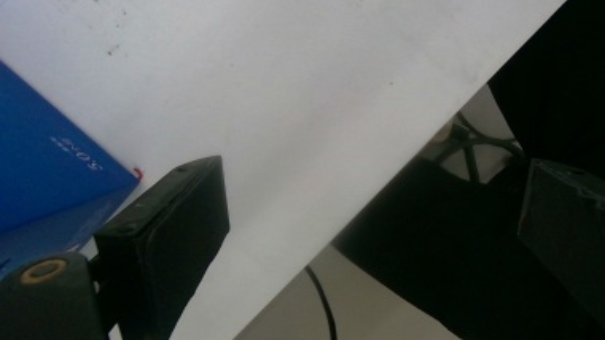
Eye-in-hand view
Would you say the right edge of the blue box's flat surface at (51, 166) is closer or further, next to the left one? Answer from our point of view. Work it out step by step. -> Normal (right, down, forward): [0.69, -0.71, -0.13]
Result: further
